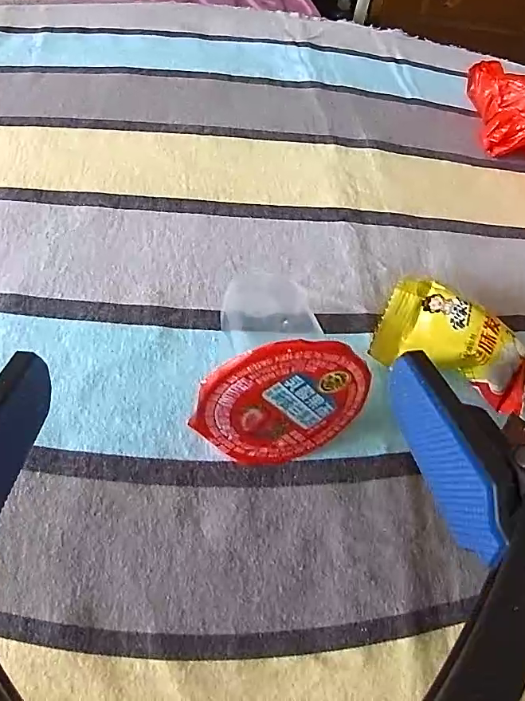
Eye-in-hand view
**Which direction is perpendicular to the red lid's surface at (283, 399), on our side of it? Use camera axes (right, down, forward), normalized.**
x=0.22, y=0.67, z=-0.71

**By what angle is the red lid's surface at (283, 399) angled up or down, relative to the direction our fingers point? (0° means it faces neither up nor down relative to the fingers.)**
12 deg down

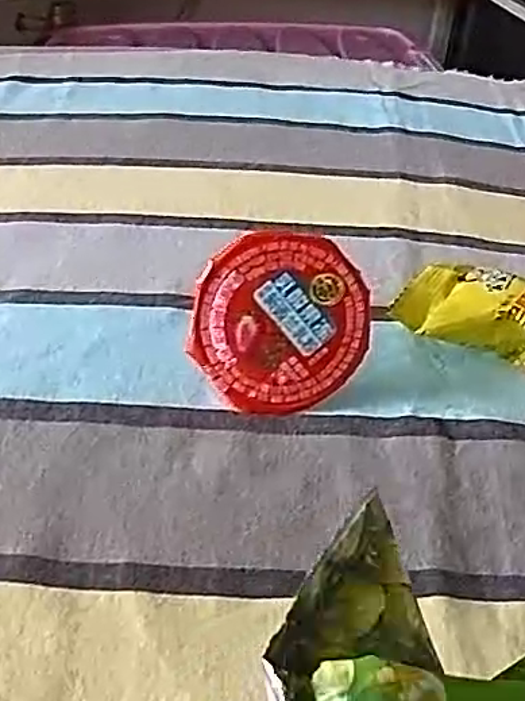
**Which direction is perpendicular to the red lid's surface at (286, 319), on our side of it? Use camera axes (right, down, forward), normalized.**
x=0.07, y=0.29, z=-0.96

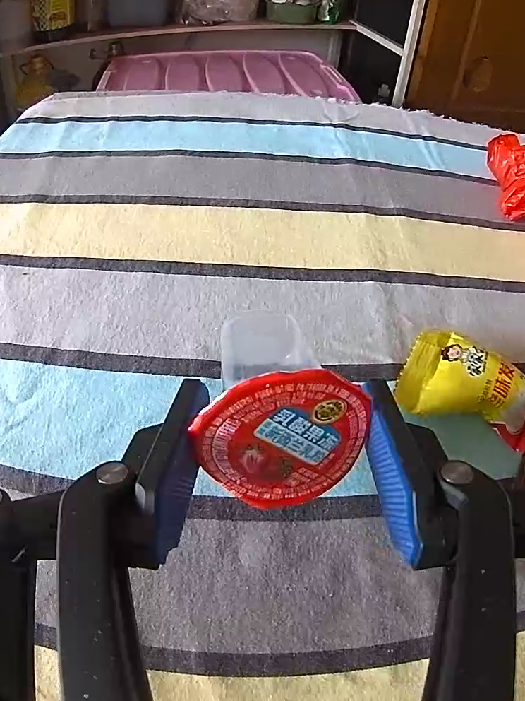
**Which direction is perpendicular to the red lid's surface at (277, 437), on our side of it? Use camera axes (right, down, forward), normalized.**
x=0.13, y=0.49, z=-0.86

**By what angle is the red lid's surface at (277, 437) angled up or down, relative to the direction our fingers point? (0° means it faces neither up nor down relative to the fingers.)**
5 deg down

